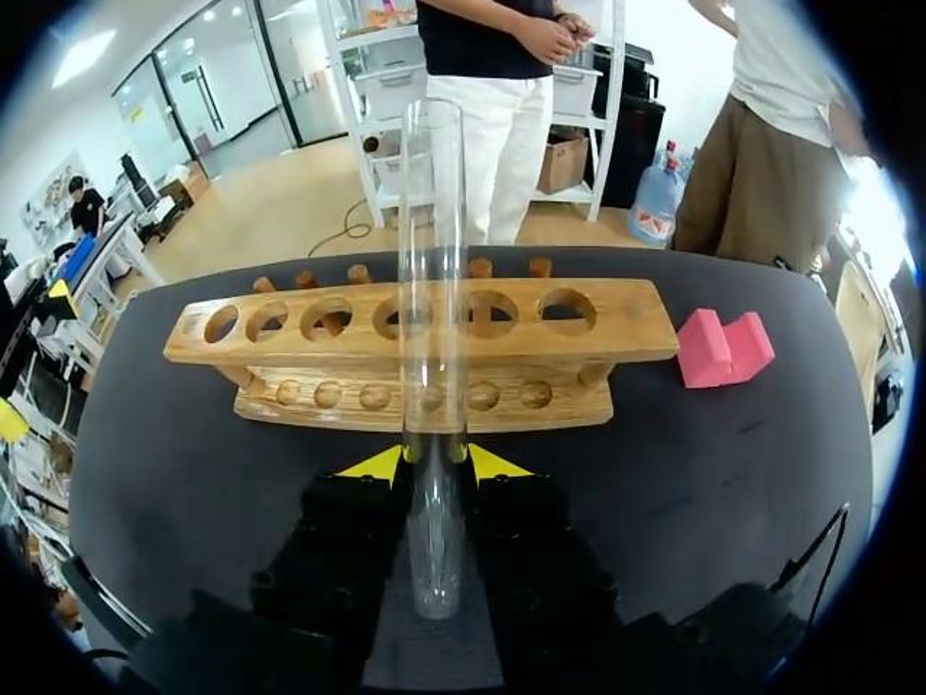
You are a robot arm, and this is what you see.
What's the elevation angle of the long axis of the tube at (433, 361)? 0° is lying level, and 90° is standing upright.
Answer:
29°.
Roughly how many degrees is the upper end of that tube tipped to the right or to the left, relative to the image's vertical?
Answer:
To the left by 1°.
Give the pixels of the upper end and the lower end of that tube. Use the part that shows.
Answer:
(433, 100) and (438, 619)
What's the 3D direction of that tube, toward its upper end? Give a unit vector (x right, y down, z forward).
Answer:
[-0.01, -1.00, 0.04]
